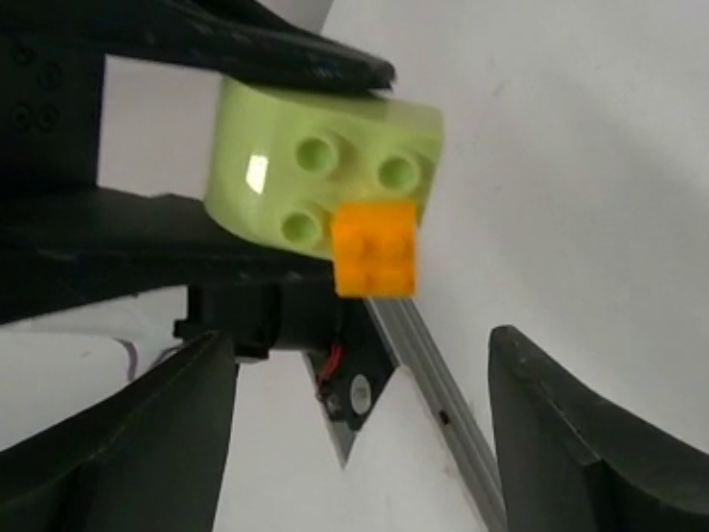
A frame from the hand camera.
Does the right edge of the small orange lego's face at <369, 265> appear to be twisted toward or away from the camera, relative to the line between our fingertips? toward
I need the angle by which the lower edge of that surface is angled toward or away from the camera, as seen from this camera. 21 degrees away
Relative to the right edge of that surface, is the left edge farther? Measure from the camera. yep
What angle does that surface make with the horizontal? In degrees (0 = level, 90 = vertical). 54 degrees
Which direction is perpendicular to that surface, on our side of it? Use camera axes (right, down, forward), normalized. x=-0.21, y=0.35, z=-0.91
